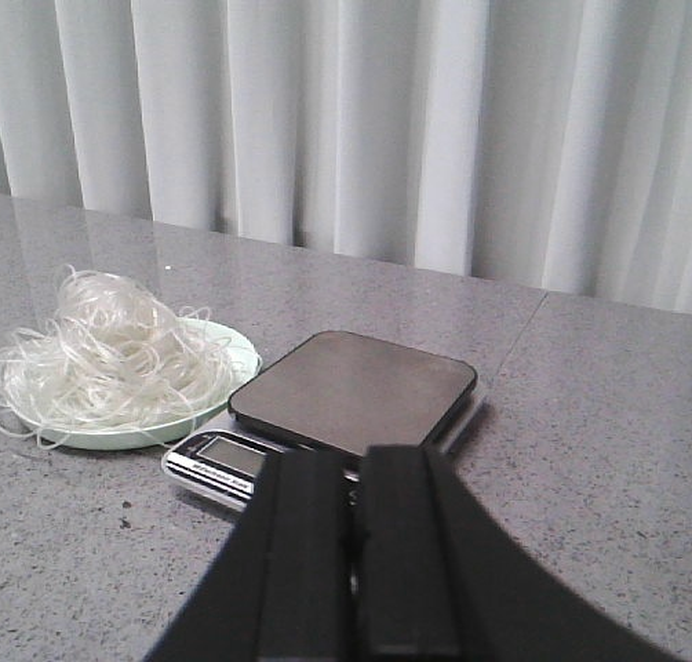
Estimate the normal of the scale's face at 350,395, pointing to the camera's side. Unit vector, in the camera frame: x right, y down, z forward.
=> [0.00, -0.90, -0.44]
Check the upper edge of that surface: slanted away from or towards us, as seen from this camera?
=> away
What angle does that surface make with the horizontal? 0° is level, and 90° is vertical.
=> 1 degree
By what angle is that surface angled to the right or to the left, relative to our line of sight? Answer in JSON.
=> {"direction": "none", "degrees": 0}
